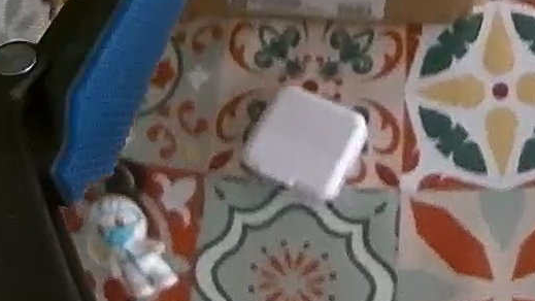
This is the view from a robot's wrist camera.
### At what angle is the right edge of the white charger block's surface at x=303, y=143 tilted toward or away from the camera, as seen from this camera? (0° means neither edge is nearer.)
5 deg toward

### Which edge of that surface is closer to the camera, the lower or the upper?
Lower

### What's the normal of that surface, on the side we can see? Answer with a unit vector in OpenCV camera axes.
(-0.13, -0.14, -0.98)

